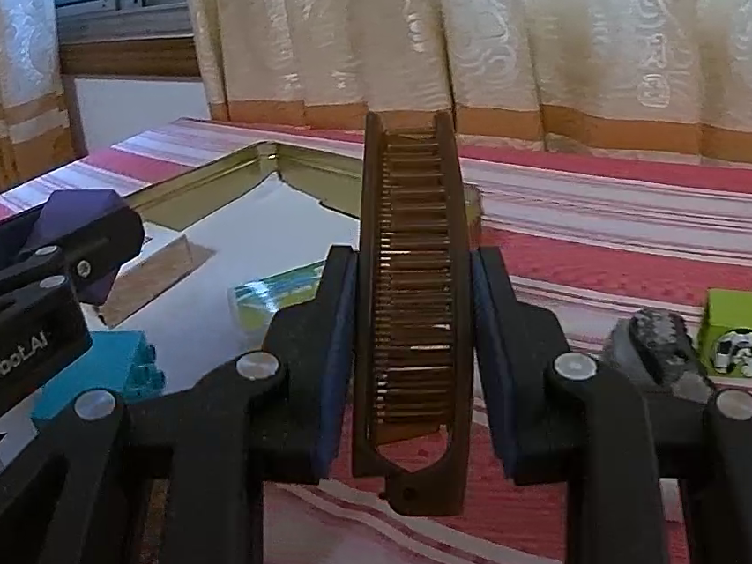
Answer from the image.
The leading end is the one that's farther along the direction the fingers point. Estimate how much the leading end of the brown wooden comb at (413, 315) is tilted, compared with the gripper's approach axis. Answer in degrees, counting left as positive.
-1
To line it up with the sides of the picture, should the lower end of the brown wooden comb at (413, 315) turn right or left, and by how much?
turn it 1° right
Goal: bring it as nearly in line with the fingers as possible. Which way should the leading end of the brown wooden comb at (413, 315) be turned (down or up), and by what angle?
turn it 34° down
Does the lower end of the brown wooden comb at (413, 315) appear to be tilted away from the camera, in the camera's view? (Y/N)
N
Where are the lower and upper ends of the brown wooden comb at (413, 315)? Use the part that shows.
(411, 515) and (415, 113)
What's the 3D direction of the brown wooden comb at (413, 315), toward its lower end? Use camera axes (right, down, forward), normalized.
(-0.05, 0.91, -0.41)
